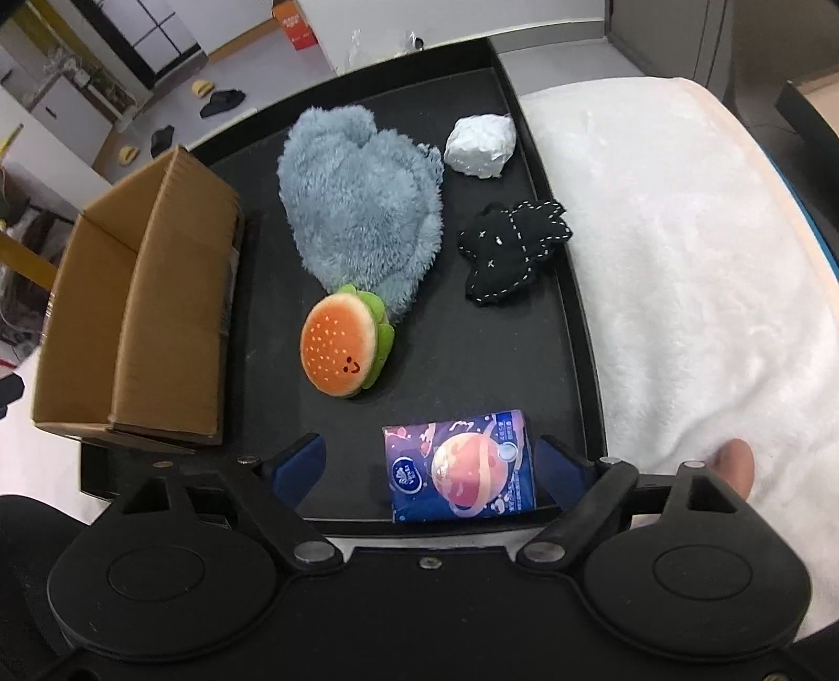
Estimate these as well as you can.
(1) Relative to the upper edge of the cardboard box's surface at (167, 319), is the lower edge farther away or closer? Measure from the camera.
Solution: closer
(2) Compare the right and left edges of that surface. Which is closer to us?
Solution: the left edge
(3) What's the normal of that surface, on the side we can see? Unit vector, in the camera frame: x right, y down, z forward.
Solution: [0.92, -0.19, -0.34]
